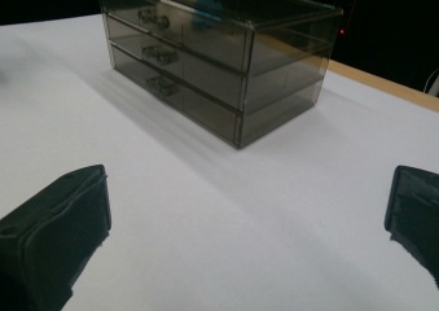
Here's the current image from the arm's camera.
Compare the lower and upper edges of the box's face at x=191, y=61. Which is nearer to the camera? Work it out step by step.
Normal (right, down, forward): [-0.72, 0.37, -0.59]
Result: Upper
